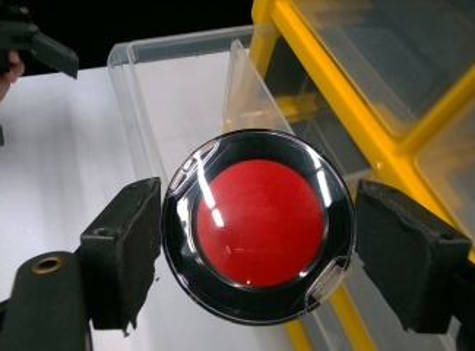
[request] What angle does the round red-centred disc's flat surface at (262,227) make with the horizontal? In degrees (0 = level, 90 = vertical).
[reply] 20°.
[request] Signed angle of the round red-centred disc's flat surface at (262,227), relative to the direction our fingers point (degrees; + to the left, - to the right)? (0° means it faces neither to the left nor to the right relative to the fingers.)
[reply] -1
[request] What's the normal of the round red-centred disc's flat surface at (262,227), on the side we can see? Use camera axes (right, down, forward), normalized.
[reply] [0.05, -0.23, -0.97]
